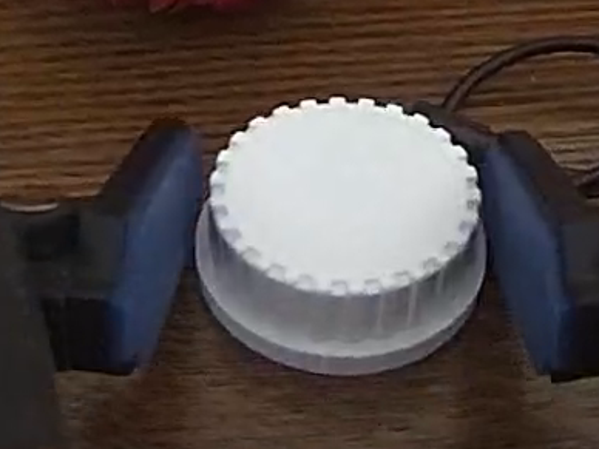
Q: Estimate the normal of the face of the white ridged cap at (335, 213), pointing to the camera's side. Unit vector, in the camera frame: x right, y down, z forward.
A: x=-0.06, y=-0.63, z=-0.78
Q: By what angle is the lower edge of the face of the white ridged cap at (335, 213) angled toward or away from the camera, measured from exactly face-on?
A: 39° toward
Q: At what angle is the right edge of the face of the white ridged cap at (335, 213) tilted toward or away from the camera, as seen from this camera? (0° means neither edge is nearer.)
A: 3° toward
